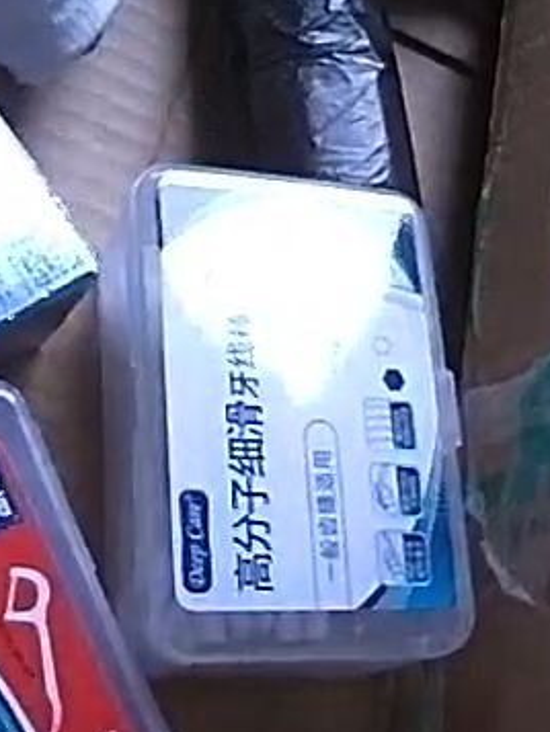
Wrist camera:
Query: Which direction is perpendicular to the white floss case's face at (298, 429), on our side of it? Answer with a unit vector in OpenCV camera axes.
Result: [0.39, -0.34, -0.85]
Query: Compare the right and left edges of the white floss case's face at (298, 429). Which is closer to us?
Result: left
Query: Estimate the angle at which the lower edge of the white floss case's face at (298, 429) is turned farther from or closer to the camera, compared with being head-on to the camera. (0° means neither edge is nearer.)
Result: 19° closer
